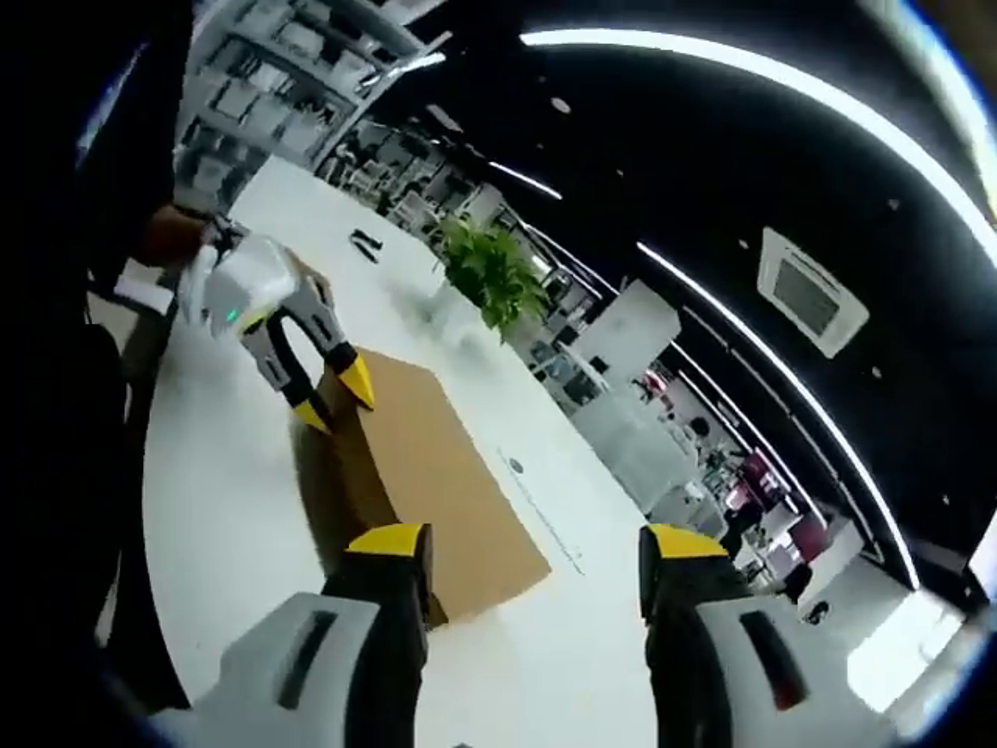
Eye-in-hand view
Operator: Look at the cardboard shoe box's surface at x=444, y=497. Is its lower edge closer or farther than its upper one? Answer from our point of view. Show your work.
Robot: Normal (right, down, forward): [0.70, -0.67, -0.26]
Result: closer
